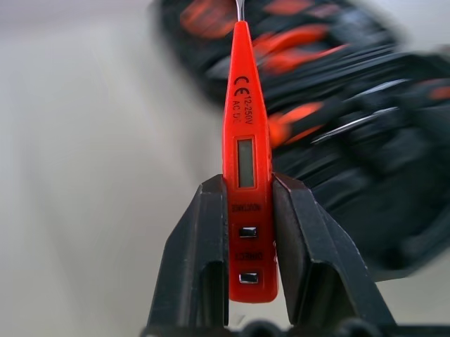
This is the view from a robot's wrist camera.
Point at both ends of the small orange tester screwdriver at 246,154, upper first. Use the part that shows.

238,0 and 253,302

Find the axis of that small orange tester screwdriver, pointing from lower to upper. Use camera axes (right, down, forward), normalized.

(-0.03, -0.96, 0.28)

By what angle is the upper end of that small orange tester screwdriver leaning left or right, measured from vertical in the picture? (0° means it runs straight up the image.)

Left by 3 deg.

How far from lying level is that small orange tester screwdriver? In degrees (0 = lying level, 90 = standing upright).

14 deg.

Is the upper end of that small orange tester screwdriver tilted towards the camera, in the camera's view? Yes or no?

No.

